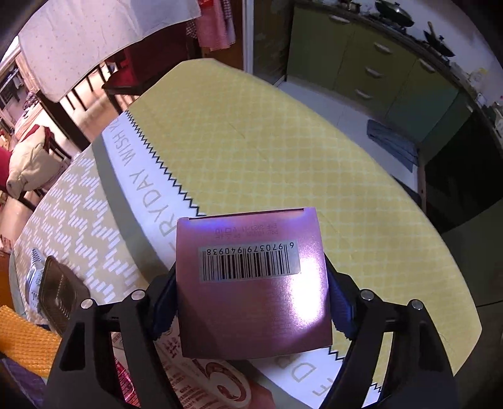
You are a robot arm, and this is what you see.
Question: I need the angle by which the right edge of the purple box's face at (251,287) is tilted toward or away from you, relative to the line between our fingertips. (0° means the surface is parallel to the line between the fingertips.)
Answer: 0°

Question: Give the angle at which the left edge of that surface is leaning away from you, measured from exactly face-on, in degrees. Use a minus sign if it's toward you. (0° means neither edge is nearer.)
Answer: -1

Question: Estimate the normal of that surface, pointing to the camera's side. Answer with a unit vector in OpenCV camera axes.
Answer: [0.02, -0.42, -0.91]

